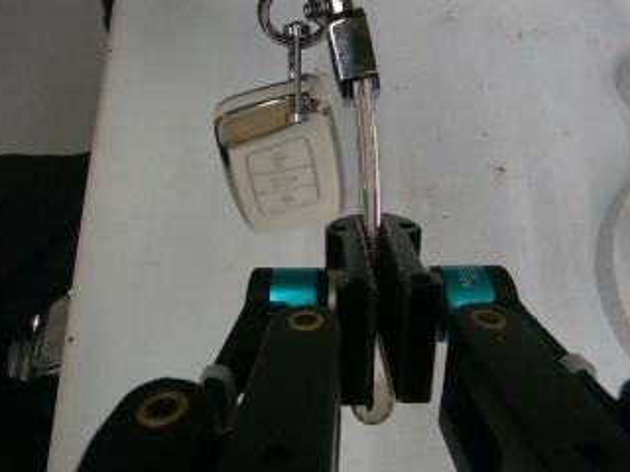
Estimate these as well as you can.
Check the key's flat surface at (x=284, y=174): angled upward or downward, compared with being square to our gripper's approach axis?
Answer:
downward
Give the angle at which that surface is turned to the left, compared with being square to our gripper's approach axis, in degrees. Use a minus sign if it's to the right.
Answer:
-3
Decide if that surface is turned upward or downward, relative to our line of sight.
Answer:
downward
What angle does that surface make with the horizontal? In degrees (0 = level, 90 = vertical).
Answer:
56°
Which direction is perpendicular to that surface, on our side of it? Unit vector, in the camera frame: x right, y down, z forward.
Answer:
(0.03, 0.60, -0.80)
